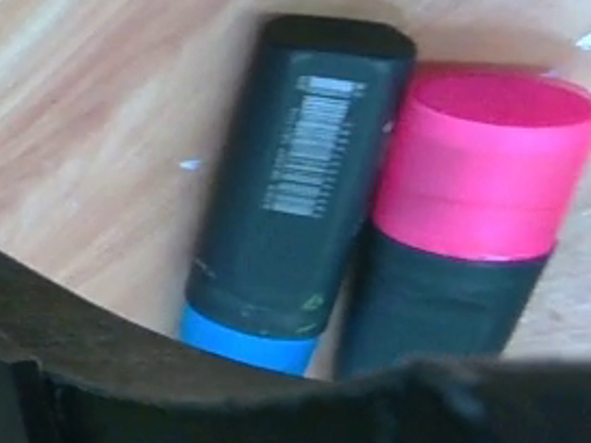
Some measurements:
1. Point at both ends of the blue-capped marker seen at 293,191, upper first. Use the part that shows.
344,16 and 242,364
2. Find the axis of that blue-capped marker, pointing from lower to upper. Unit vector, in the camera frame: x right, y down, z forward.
x=0.22, y=-0.74, z=-0.64
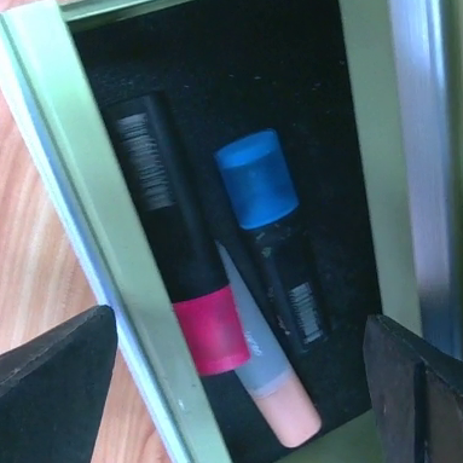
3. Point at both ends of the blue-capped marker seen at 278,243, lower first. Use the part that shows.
315,348 and 241,137
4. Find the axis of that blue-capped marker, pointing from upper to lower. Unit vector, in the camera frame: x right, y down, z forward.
x=0.33, y=0.82, z=0.46
